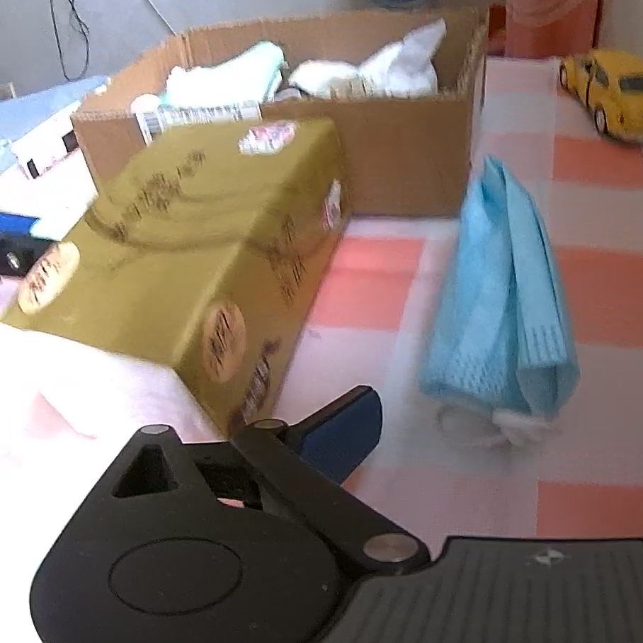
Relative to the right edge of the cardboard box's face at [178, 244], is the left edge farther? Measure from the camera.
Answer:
yes
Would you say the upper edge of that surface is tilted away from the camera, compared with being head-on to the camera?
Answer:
yes
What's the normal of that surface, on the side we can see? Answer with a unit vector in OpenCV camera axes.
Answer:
[-0.21, -0.66, -0.72]
